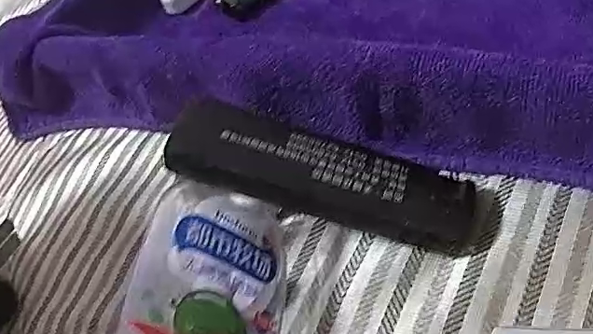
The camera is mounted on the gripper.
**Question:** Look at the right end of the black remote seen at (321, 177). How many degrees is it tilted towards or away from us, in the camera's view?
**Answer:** Towards by 2°

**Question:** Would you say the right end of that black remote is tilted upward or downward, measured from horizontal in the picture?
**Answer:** Down

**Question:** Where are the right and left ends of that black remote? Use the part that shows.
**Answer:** (474, 228) and (172, 124)

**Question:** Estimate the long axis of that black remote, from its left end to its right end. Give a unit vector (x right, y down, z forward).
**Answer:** (0.94, 0.32, -0.08)

